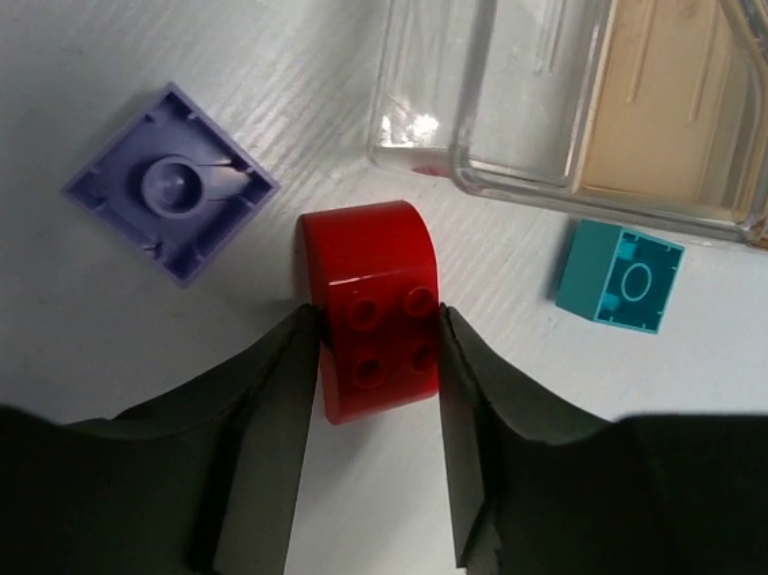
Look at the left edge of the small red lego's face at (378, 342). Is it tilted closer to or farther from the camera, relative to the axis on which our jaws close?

closer

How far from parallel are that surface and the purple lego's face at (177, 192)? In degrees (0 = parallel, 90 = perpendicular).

6°

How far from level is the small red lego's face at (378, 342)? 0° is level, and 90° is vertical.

5°

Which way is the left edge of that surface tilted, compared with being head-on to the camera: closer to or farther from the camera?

closer

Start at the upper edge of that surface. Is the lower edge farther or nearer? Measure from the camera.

farther

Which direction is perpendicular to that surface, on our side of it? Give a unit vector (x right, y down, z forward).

[0.31, 0.31, -0.90]

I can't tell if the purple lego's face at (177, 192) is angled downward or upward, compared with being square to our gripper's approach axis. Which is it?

up

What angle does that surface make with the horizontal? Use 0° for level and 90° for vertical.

1°

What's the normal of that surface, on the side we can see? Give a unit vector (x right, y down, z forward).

[0.39, 0.24, -0.89]

